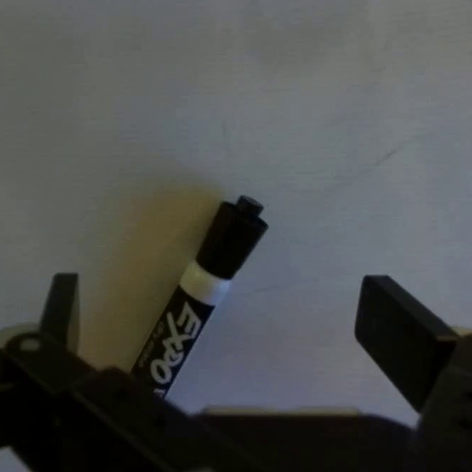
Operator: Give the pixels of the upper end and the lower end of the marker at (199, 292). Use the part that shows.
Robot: (252, 198) and (145, 387)
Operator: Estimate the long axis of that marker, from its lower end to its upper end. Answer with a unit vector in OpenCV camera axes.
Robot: x=0.47, y=-0.85, z=-0.24
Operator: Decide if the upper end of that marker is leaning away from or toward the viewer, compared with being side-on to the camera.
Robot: Toward
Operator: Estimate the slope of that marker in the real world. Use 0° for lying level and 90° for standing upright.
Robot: 0 degrees
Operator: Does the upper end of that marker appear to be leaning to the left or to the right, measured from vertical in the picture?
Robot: Right
